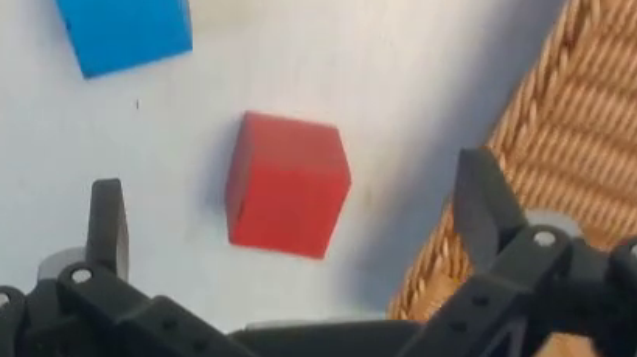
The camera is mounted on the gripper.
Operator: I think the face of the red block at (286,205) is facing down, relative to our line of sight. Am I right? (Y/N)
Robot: Y
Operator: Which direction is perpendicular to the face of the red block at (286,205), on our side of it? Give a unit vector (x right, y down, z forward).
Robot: [0.13, 0.54, -0.83]
